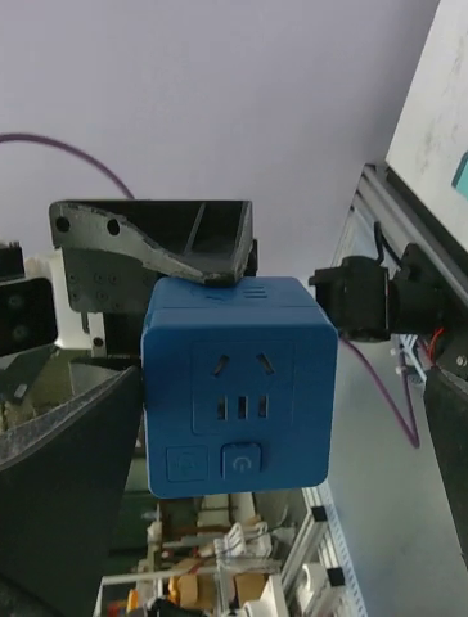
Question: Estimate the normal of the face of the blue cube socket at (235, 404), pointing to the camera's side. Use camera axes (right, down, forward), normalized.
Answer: (0.05, 0.28, -0.96)

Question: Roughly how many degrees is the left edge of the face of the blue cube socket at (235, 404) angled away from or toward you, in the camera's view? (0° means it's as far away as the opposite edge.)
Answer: toward by 4 degrees

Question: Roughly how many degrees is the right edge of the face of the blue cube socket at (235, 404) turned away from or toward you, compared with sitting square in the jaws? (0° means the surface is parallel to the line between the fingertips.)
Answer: away by 8 degrees

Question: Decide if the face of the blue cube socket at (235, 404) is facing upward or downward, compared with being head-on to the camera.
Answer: down

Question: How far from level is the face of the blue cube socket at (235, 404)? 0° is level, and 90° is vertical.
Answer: 83 degrees

